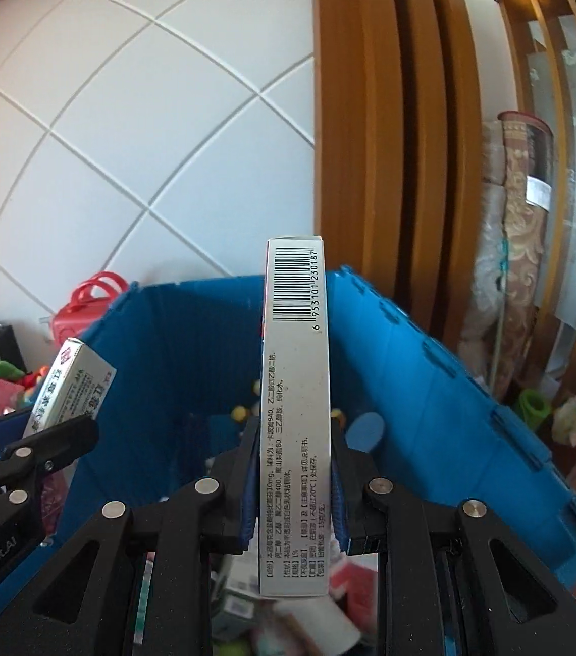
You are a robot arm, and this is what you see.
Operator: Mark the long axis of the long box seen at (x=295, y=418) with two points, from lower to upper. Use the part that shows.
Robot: (x=296, y=597) and (x=294, y=236)
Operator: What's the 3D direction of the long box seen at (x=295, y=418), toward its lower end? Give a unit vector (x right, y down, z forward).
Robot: [0.00, 0.92, -0.38]
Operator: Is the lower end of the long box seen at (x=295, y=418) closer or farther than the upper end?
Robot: Closer
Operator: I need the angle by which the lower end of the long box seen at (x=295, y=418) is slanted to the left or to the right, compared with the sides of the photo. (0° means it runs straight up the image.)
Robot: 0°
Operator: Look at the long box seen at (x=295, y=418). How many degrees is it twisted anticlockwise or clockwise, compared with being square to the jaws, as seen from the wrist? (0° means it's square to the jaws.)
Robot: 0°
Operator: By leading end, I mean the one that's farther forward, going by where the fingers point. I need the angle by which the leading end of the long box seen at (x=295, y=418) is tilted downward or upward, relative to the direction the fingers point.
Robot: 56° upward
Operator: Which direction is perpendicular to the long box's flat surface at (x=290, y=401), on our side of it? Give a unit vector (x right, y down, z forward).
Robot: [0.00, -0.38, -0.92]
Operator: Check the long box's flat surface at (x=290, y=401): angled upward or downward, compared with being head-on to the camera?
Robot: Upward
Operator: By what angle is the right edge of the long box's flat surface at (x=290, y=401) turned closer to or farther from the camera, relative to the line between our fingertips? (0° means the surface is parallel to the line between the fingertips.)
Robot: 1° farther from the camera
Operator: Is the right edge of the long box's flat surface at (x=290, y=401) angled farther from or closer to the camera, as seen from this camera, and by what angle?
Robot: 0°
